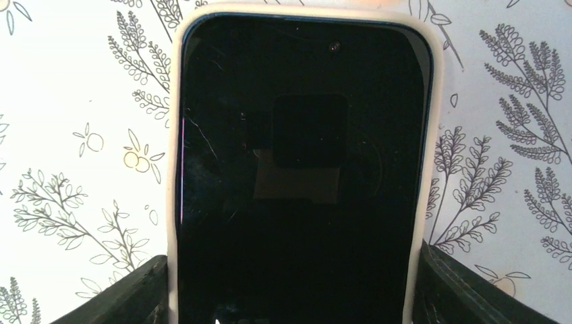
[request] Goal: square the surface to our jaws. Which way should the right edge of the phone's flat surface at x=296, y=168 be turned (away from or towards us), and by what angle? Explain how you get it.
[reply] Normal (right, down, forward): x=0.01, y=0.10, z=-1.00
Line between the fingertips: x=1.00, y=-0.01, z=-0.04
Result: Turn it towards us by 3 deg
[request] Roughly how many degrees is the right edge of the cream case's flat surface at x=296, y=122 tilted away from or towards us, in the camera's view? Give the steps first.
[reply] Normal (right, down, forward): x=0.02, y=0.11, z=-0.99
Result: Away from us by 3 deg
